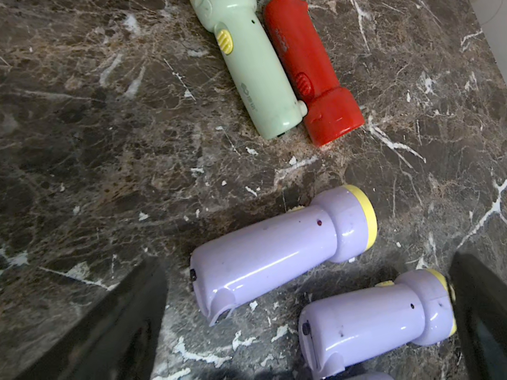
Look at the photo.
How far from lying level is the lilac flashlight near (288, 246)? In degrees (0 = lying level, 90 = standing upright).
5°
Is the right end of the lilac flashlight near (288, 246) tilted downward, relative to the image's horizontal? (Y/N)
N
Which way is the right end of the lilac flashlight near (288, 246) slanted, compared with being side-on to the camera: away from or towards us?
Away from us
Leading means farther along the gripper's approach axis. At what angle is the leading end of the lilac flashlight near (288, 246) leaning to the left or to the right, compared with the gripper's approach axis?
57° to the right
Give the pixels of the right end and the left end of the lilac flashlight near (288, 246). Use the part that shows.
(373, 208) and (192, 289)
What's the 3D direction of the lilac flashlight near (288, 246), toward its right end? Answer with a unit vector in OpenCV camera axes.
(0.91, -0.25, 0.35)
